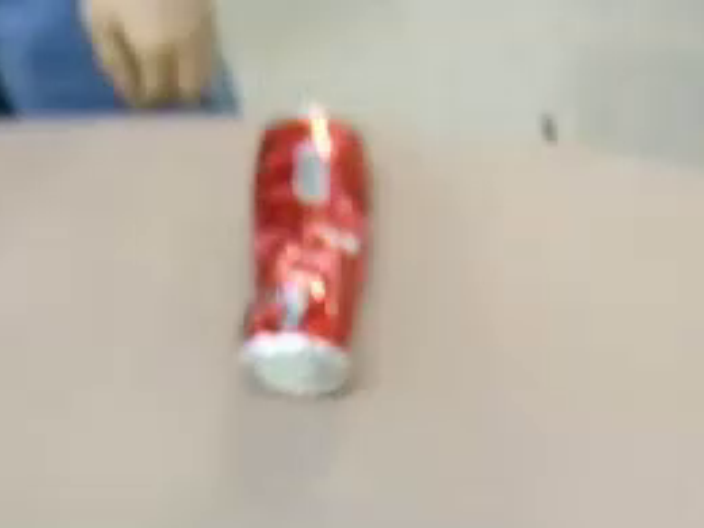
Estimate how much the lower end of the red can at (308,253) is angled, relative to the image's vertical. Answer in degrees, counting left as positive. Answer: 5
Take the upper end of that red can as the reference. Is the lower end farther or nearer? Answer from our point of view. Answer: nearer
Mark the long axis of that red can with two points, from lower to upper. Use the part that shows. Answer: (293,394) and (320,112)
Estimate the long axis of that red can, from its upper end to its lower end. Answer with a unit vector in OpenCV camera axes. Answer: x=-0.09, y=0.88, z=-0.47
